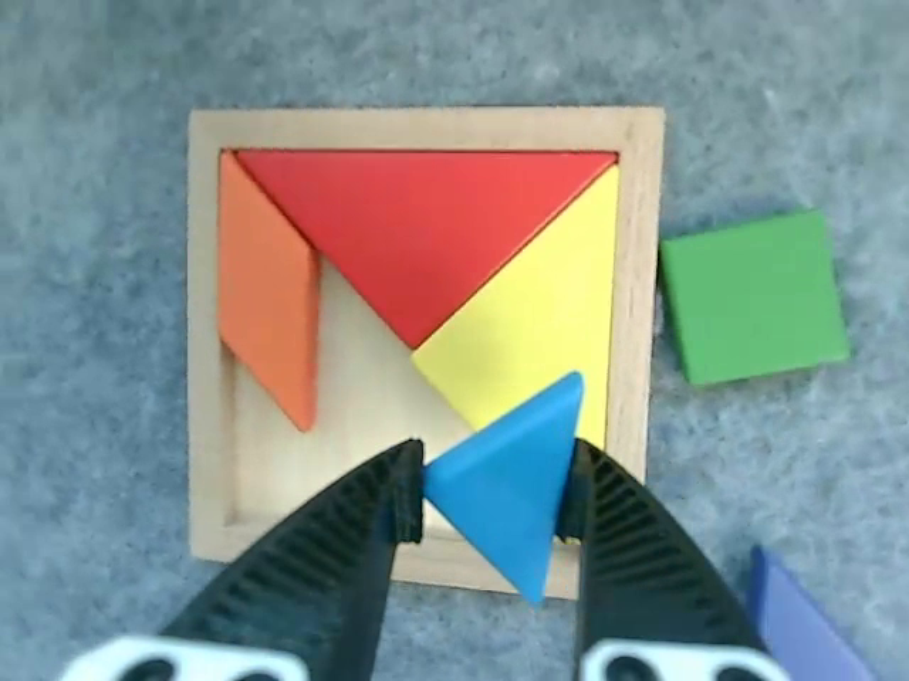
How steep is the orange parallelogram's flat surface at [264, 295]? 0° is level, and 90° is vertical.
1 degree
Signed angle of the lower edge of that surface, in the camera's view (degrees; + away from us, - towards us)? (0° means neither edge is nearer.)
1
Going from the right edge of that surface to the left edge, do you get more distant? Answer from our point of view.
yes
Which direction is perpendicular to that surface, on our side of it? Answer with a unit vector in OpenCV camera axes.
x=-0.20, y=0.08, z=-0.98
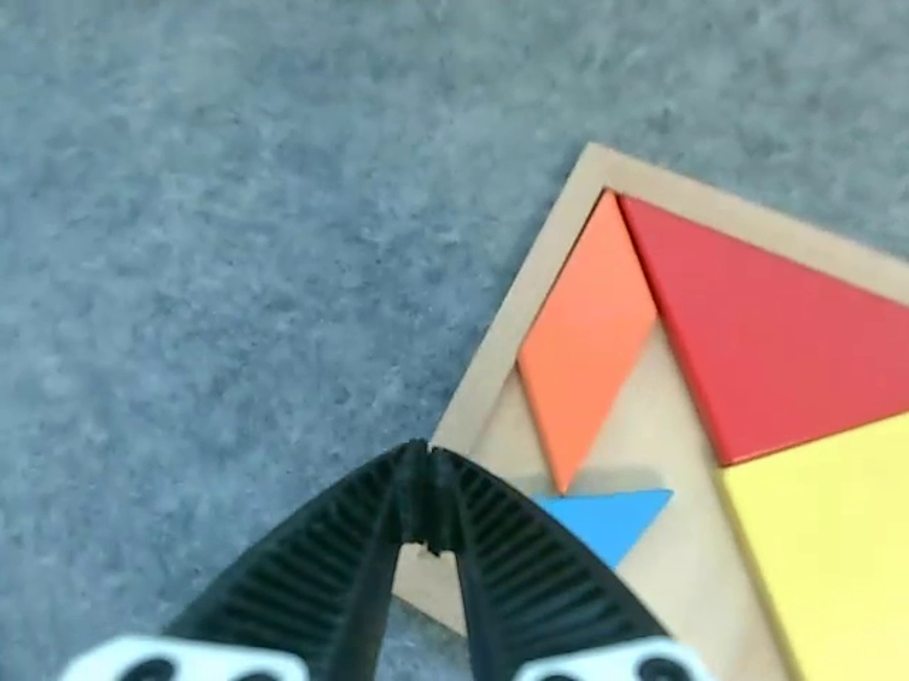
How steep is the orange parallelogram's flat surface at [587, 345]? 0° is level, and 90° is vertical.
1 degree
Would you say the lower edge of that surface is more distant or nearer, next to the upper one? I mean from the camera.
nearer
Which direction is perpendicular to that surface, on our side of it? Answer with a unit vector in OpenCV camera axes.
x=-0.20, y=-0.22, z=-0.95
